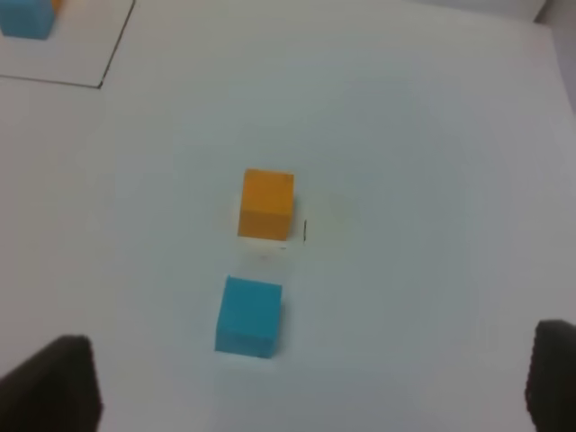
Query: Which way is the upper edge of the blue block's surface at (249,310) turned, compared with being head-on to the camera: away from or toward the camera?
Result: away from the camera
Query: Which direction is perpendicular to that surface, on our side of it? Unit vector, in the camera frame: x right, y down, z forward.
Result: [0.12, -0.51, -0.85]
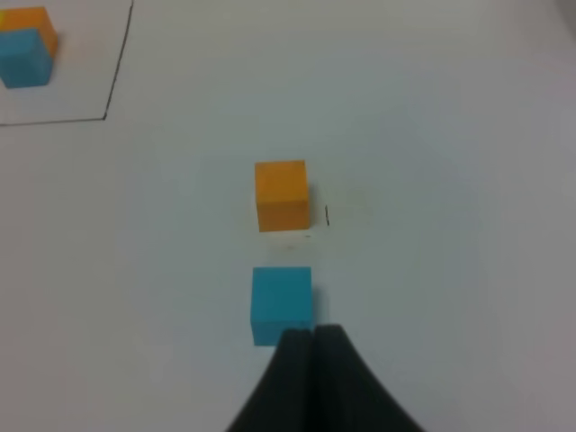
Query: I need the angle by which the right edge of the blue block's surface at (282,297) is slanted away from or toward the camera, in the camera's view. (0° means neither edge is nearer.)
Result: toward the camera by 2 deg
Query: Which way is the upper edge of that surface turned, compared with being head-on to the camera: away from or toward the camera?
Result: away from the camera
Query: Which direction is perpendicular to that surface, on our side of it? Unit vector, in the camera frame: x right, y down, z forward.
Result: [-0.03, -0.59, -0.81]
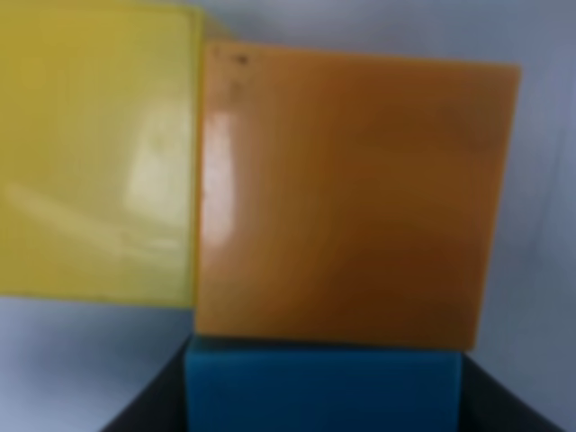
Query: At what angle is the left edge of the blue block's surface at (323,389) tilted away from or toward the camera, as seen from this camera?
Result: toward the camera by 4 deg
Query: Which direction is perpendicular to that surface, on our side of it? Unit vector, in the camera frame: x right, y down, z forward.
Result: [0.00, 0.25, -0.97]
